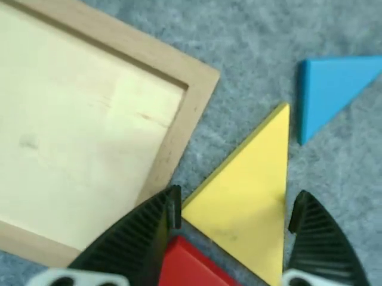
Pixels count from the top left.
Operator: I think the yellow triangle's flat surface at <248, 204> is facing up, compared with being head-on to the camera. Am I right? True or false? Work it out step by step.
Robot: Normal (right, down, forward): x=-0.03, y=0.29, z=-0.96
Result: false
